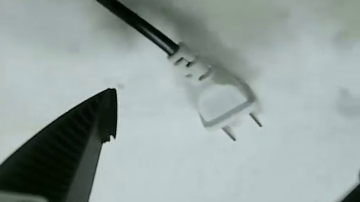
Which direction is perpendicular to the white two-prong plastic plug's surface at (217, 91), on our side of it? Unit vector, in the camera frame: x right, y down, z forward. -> [0.12, 0.59, -0.80]
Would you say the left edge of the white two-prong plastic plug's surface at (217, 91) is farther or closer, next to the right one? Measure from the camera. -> closer
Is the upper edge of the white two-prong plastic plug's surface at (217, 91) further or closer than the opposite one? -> closer
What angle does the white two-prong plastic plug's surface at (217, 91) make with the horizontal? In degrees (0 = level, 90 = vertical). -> 0°
